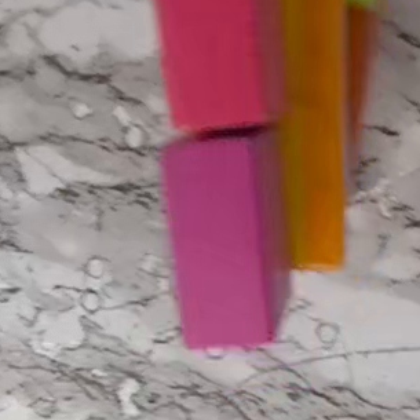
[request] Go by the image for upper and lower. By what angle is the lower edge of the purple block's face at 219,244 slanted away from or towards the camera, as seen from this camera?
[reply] Away by 12°
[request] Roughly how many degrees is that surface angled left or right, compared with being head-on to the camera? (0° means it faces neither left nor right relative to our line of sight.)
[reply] Left by 11°
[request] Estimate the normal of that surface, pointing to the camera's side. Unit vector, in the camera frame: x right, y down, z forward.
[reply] x=-0.20, y=0.16, z=-0.97
